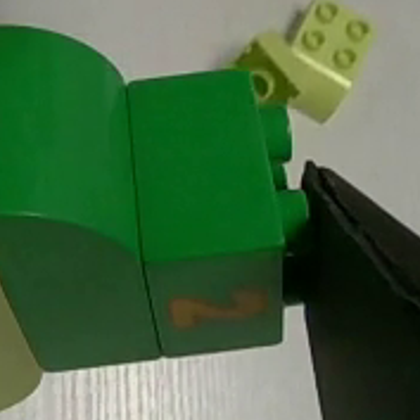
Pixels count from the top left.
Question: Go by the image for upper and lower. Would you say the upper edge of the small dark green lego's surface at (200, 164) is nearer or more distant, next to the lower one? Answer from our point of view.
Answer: More distant

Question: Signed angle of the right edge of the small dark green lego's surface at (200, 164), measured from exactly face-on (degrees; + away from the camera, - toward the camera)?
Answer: -1

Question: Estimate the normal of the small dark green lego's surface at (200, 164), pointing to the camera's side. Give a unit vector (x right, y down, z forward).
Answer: (0.00, -0.52, -0.85)

